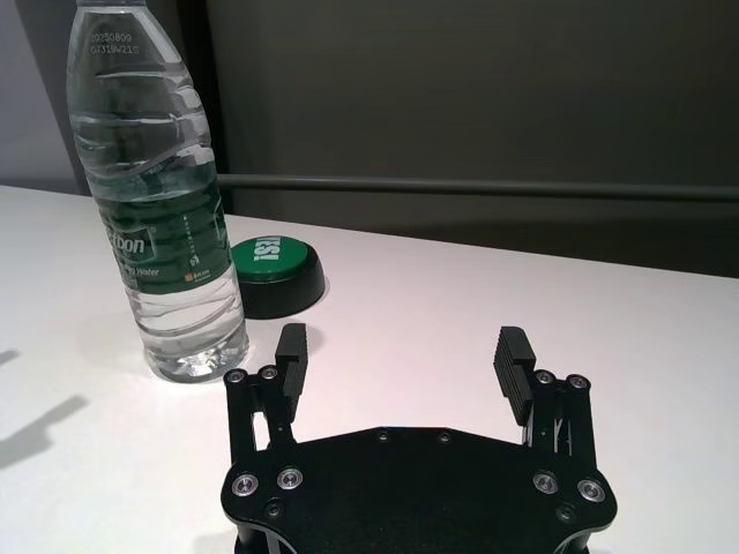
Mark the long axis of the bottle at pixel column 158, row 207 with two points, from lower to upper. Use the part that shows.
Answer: column 201, row 380 and column 108, row 0
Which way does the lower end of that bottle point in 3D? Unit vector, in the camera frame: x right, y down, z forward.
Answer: x=0.01, y=0.88, z=0.48
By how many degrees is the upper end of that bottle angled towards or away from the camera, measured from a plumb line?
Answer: 2 degrees away.
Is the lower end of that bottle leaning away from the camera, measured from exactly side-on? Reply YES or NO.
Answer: YES
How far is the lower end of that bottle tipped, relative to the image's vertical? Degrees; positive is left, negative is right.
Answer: -14
